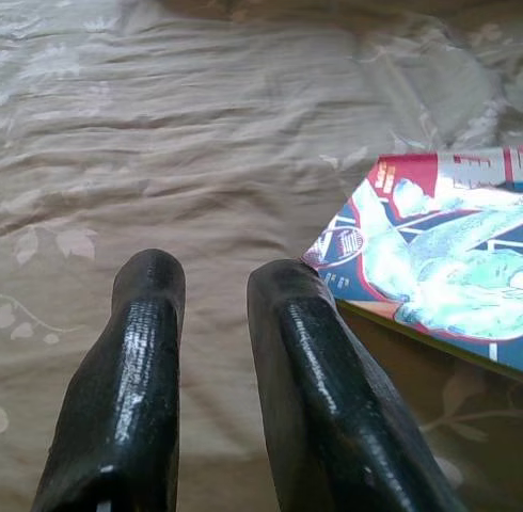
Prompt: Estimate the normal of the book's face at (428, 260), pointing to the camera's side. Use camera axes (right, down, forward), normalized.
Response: (-0.37, -0.60, -0.71)

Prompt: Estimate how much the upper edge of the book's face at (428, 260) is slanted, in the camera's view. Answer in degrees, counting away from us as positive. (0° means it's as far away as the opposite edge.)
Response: 37

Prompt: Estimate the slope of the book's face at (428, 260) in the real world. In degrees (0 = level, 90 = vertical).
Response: 27 deg.

